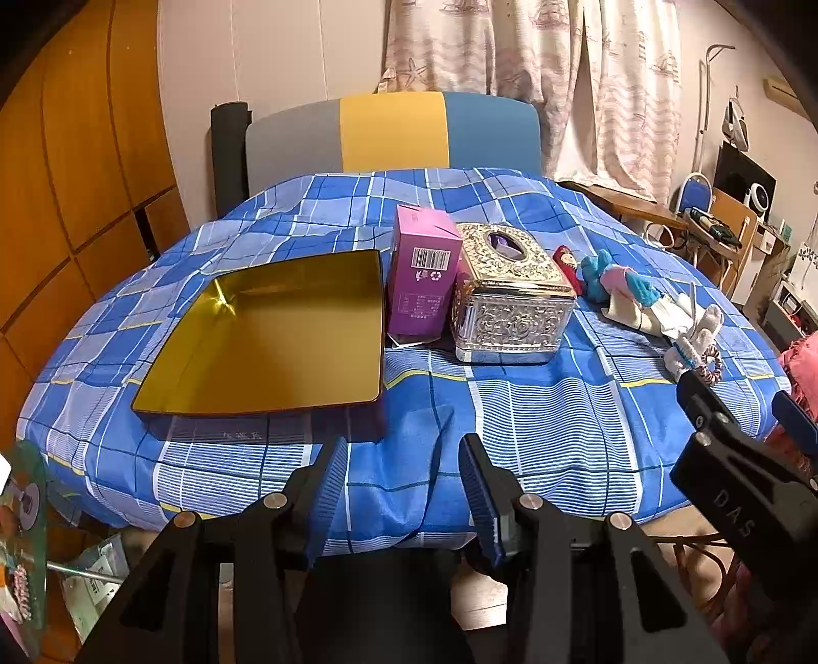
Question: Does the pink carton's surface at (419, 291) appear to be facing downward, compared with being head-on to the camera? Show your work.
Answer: Normal (right, down, forward): x=0.05, y=0.61, z=-0.79
Result: yes

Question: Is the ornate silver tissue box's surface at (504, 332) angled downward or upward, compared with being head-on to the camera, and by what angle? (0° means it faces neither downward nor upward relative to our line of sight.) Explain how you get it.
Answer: Normal (right, down, forward): x=0.02, y=0.59, z=-0.81
Result: 37° down

